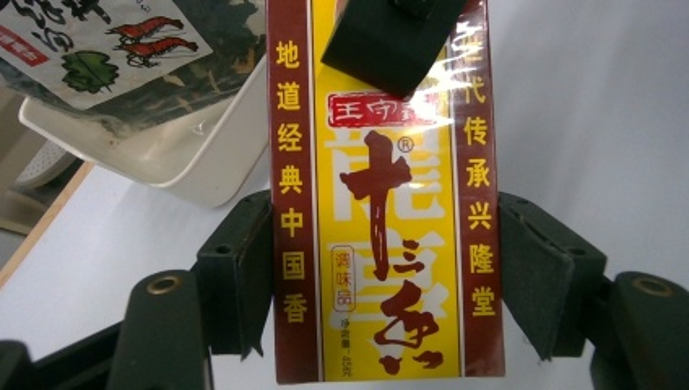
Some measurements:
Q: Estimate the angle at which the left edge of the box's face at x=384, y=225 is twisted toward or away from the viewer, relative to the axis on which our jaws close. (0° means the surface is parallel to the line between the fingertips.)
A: away from the viewer by 2°
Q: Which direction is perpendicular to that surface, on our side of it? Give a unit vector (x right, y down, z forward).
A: x=-0.03, y=0.01, z=-1.00
